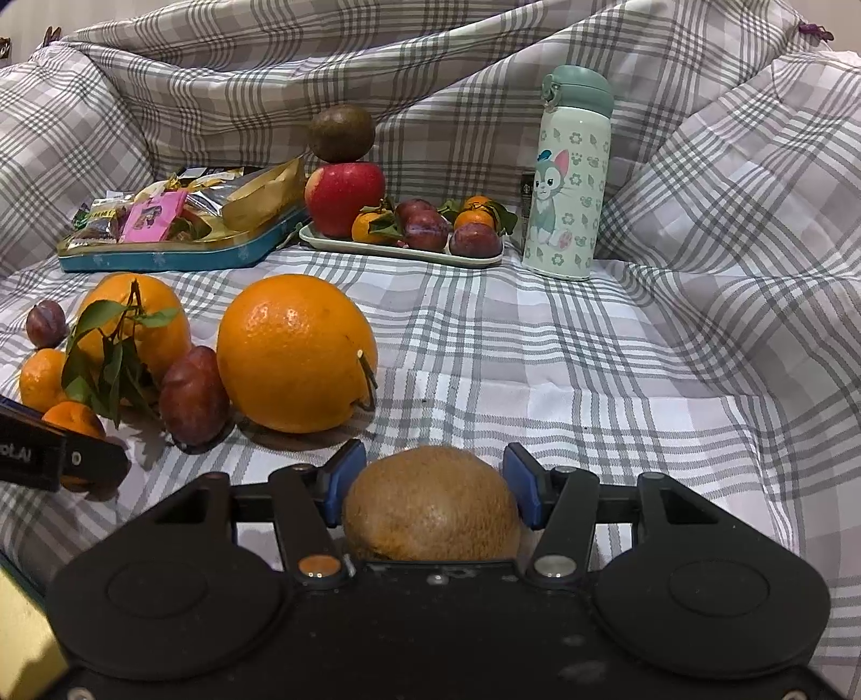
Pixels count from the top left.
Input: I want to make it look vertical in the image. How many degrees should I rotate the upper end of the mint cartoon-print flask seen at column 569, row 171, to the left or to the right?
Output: Turn it 6° left
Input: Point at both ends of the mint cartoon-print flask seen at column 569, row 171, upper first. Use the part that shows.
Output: column 577, row 66 and column 556, row 277
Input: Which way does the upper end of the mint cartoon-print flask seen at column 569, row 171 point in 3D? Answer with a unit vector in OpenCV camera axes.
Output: [0.07, -0.93, -0.37]
